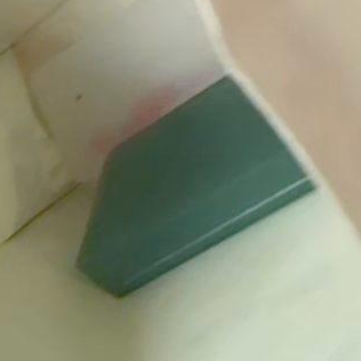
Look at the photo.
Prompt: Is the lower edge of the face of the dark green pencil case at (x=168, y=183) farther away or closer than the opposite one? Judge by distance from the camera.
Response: Closer.

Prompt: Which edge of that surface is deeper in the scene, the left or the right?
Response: The left edge.

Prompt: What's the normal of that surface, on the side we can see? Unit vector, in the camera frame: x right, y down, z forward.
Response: (-0.66, -0.40, -0.63)

